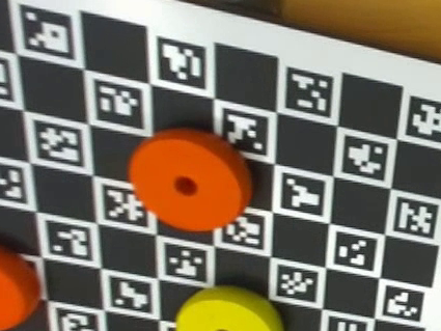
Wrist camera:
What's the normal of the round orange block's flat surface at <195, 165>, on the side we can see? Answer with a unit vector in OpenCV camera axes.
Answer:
(-0.42, 0.43, -0.80)
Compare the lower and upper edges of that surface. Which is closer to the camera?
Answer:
the upper edge
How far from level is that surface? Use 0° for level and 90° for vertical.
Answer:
4°
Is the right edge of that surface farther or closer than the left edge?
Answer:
closer
